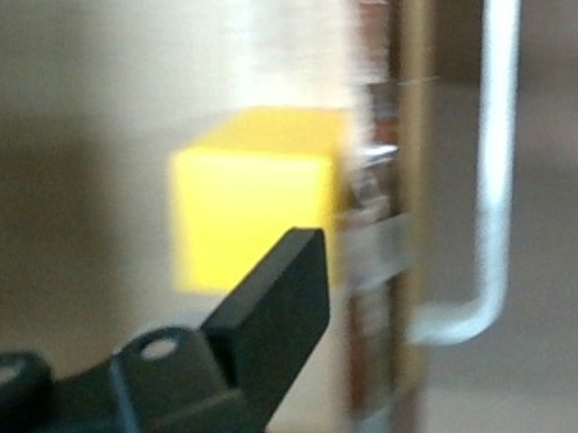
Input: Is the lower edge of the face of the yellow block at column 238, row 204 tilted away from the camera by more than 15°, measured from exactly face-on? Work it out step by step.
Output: Normal (right, down, forward): (-0.40, 0.39, -0.83)
Result: Yes.
